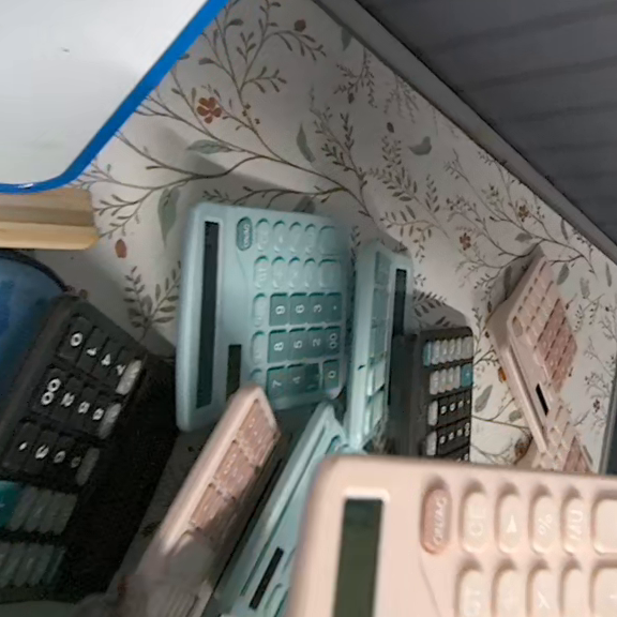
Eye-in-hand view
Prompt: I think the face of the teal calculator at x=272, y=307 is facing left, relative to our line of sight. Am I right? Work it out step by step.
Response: Normal (right, down, forward): (0.72, 0.04, -0.69)
Result: no

